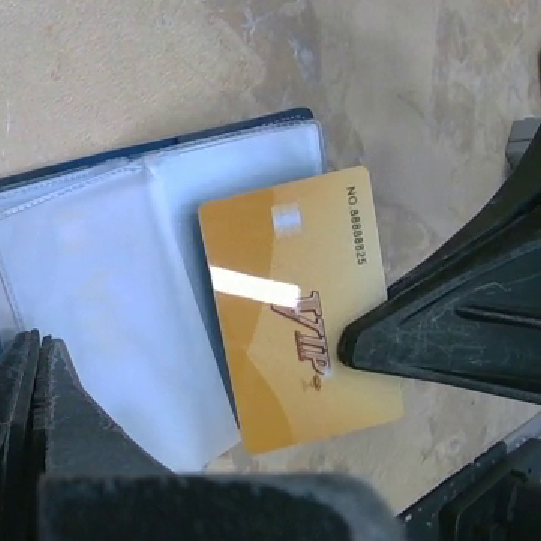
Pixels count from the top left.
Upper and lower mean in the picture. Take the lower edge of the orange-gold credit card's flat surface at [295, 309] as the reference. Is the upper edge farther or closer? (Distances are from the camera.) Closer
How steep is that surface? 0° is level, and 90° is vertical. 39°
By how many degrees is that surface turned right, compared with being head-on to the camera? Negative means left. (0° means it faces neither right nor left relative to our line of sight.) 21
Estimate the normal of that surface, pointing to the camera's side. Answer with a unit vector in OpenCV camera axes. (0.31, 0.19, -0.93)
